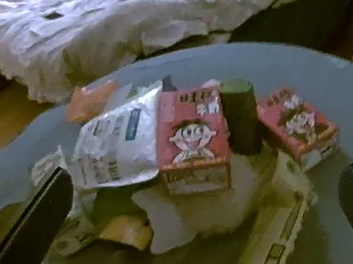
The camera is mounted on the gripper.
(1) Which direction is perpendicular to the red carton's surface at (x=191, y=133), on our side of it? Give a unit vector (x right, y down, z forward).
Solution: [-0.18, -0.70, -0.69]
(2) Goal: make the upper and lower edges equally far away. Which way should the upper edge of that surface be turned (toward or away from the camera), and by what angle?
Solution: Turn it 45 deg toward the camera.
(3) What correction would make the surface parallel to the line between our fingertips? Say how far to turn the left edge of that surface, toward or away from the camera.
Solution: Turn it 8 deg toward the camera.
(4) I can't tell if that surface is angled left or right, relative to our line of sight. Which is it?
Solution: Left.
